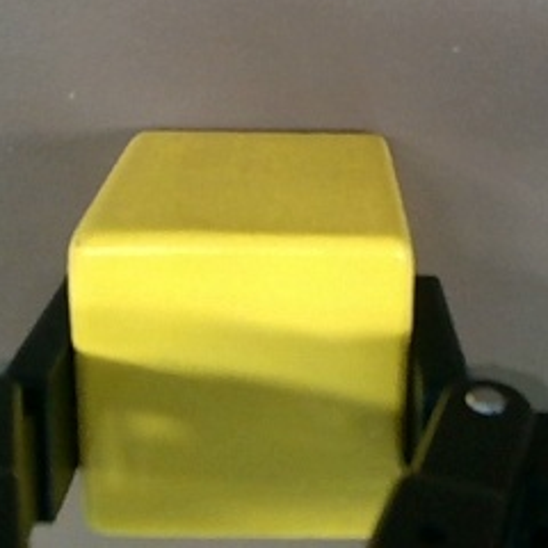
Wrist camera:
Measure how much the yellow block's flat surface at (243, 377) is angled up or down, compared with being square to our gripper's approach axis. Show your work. Normal (right, down, forward): x=-0.03, y=0.43, z=-0.90
Fingers: x=0.04, y=-0.40, z=0.92
Result: down by 2 degrees
